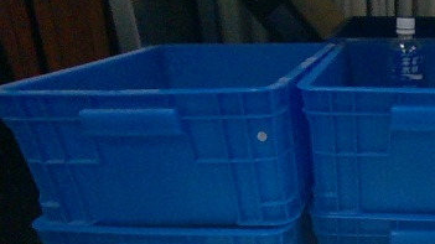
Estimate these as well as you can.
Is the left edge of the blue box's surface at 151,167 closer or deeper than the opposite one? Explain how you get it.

Normal (right, down, forward): [-0.32, 0.29, -0.90]
Result: Deeper.

